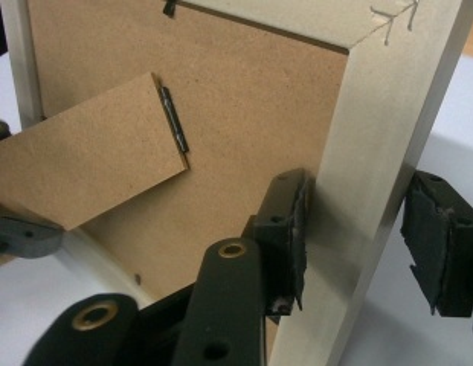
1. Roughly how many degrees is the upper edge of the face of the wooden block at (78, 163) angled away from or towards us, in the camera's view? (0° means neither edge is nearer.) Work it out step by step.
Normal (right, down, forward): (-0.17, 0.09, -0.98)
Result: towards by 3°
